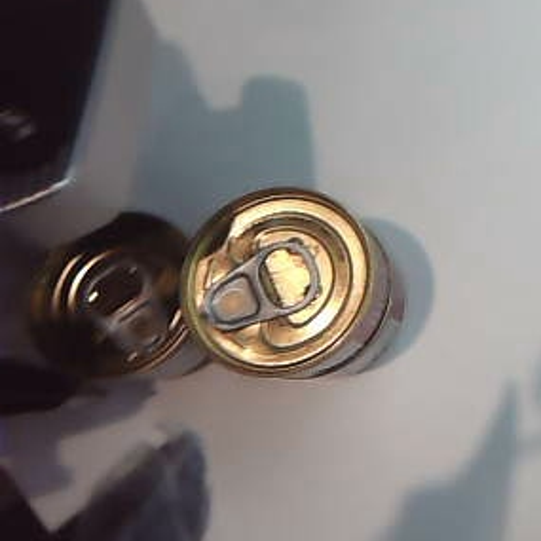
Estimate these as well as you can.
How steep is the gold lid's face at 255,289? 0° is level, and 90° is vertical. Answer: 3°
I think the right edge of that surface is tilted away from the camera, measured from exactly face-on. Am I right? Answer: No
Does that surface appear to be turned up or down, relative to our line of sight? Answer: Up
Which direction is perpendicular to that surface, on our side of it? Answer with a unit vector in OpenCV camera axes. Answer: (-0.22, -0.16, -0.96)
